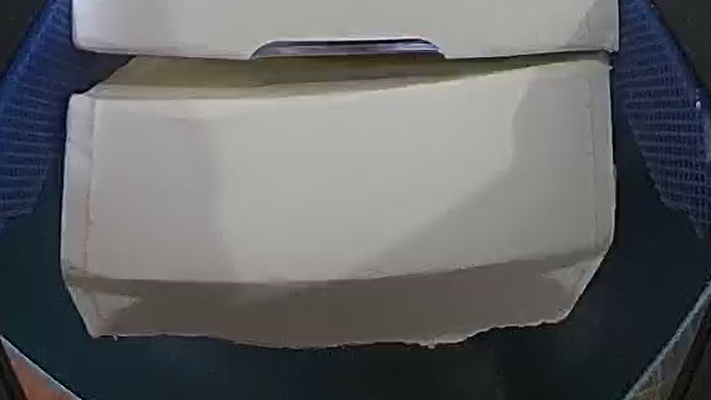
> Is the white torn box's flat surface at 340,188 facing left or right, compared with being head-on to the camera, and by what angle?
2 degrees right
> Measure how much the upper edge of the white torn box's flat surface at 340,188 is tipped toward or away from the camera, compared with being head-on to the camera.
5 degrees toward
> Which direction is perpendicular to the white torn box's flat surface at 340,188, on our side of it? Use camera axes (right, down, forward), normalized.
x=0.06, y=0.11, z=-0.99
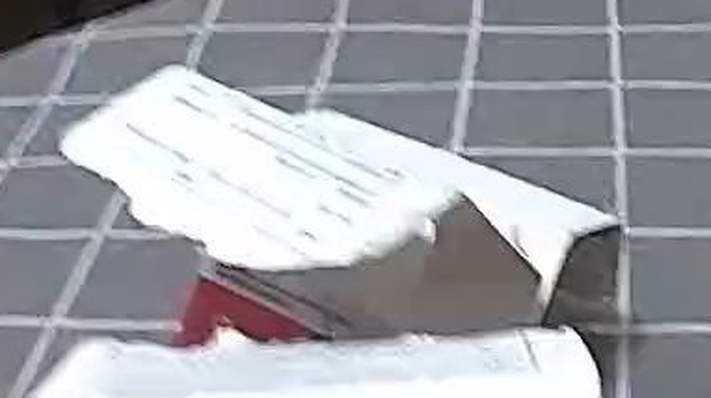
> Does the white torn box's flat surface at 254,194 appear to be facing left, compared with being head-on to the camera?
yes
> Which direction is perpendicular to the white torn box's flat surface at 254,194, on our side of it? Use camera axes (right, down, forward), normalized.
x=-0.22, y=-0.77, z=-0.59
